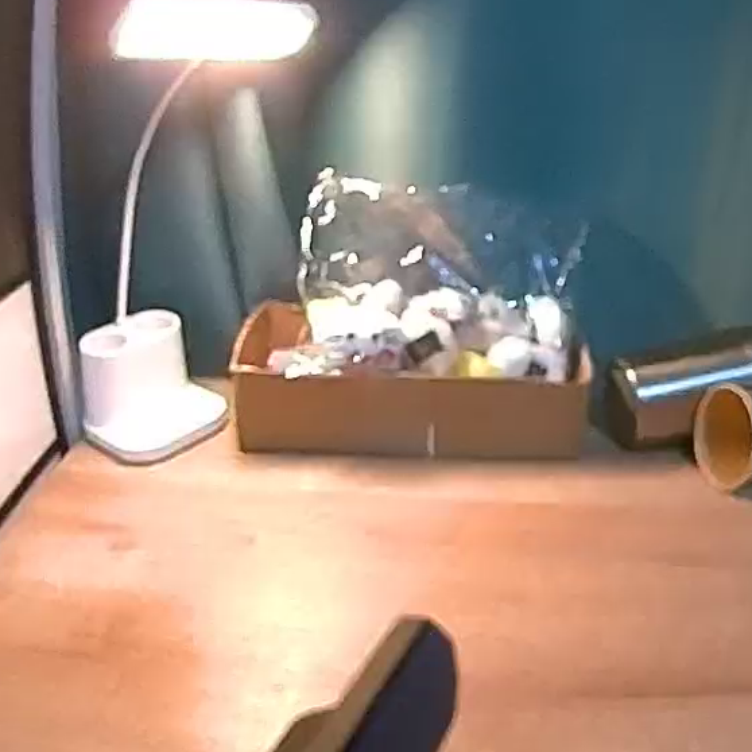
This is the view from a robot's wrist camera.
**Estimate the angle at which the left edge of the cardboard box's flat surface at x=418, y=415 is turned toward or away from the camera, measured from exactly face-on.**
away from the camera by 2°

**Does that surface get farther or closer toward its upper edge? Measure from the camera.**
closer

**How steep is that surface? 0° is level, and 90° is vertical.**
85°

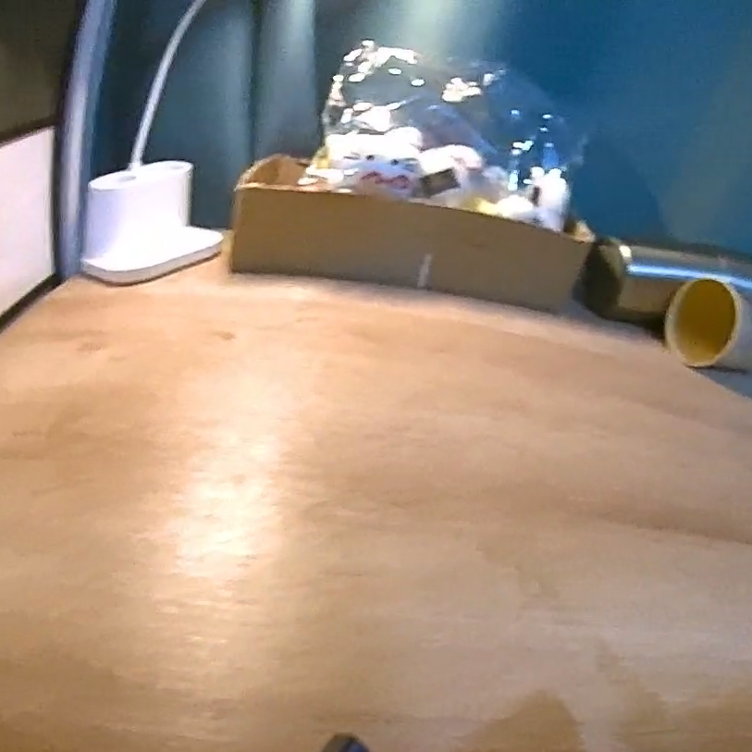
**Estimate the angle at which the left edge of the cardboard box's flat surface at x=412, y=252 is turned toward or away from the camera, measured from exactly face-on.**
0°

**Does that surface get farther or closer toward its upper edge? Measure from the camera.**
closer

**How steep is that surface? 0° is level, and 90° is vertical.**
84°

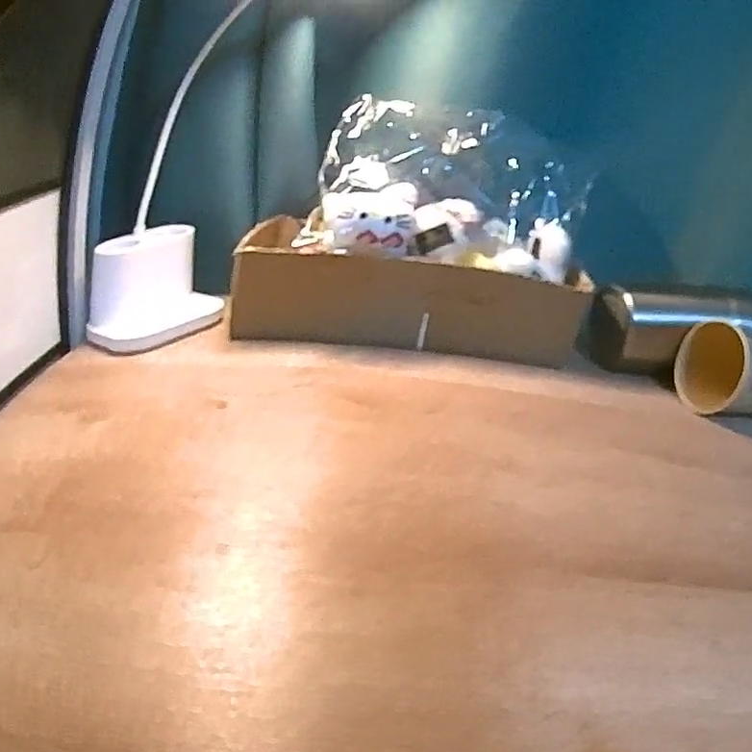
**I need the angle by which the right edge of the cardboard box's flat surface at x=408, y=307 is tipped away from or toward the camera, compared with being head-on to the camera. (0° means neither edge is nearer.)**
toward the camera by 3°

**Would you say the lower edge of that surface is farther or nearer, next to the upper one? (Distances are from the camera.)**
farther

